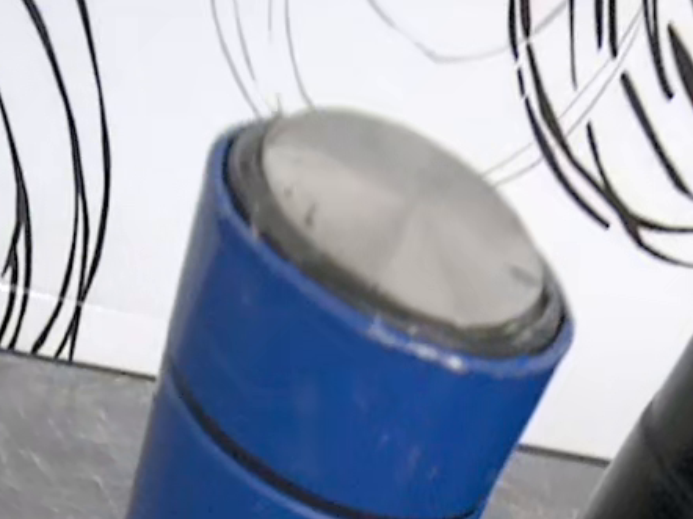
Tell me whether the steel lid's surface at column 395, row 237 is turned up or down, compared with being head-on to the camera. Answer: up
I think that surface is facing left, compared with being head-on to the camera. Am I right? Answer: no
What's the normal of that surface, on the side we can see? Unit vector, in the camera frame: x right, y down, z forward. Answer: (0.35, -0.81, -0.46)
